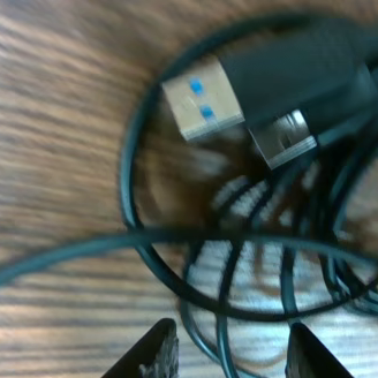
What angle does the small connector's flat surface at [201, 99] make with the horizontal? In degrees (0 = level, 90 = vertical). 27°
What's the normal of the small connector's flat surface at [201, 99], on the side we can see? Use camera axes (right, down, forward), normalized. x=-0.04, y=0.14, z=-0.99
